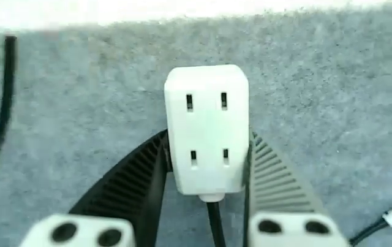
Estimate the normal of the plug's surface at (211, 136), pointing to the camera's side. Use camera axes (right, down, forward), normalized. [-0.01, 0.41, -0.91]
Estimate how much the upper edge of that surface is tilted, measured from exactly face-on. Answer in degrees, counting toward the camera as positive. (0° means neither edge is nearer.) 27
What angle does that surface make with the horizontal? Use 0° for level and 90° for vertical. 4°.
